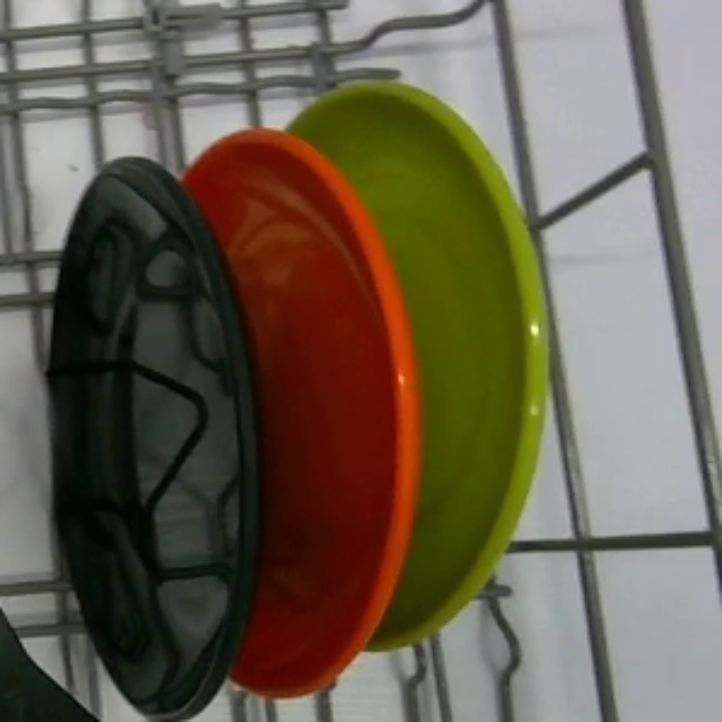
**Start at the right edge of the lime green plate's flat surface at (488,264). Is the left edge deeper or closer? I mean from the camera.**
deeper

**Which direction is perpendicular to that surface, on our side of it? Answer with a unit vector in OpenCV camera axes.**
[-0.81, -0.03, -0.58]

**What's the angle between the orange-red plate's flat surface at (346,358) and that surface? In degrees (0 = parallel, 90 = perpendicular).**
4 degrees

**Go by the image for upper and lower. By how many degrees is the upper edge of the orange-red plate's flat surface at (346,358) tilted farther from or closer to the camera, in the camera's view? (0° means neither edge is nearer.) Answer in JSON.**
{"direction": "farther", "degrees": 6}

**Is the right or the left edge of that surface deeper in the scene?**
left

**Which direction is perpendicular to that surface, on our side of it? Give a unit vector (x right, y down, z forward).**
[-0.78, -0.07, -0.62]

